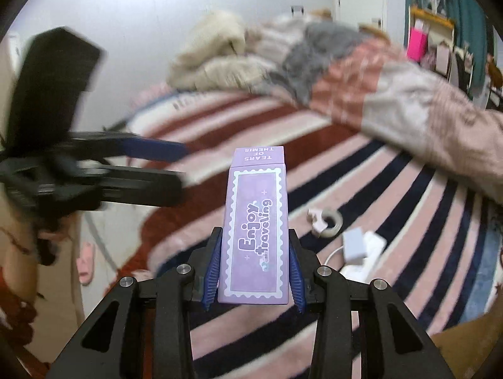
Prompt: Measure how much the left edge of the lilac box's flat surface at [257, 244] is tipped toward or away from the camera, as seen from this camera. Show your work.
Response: Normal (right, down, forward): (-0.10, -0.45, -0.89)
Result: away from the camera by 4 degrees

